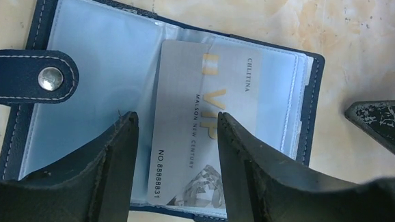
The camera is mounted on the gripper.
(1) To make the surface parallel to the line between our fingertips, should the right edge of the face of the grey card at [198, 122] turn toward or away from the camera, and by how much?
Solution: Turn it toward the camera by 8 degrees.
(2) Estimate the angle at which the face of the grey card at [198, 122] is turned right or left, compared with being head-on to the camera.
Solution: Right by 12 degrees.
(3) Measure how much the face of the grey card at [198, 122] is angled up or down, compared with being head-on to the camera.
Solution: Down by 5 degrees.
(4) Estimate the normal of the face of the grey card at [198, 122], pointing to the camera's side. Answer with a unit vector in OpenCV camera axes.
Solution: [0.21, 0.05, -0.98]
